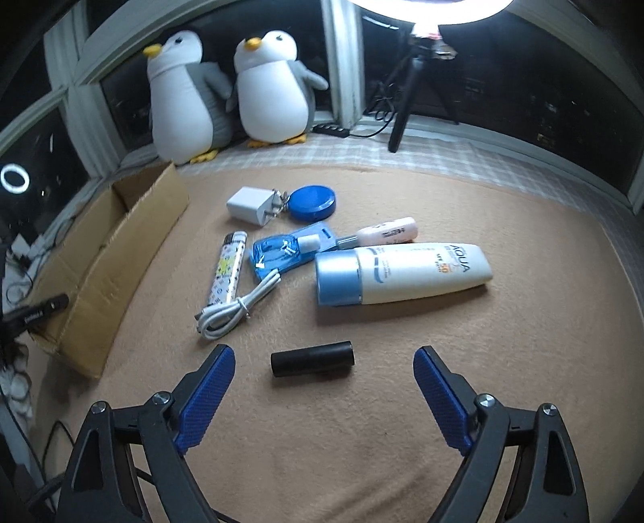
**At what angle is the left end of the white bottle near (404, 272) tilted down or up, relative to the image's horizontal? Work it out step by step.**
Ends: left (316, 280); right (491, 264)
Result: 5 degrees down

